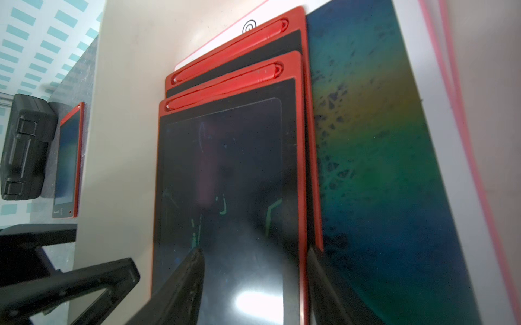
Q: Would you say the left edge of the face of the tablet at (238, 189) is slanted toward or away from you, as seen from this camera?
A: away
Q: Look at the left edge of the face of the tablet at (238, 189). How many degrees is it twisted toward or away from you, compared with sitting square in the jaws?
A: away by 32°
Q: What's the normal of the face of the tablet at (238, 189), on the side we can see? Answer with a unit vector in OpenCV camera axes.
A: (-0.51, -0.10, -0.85)
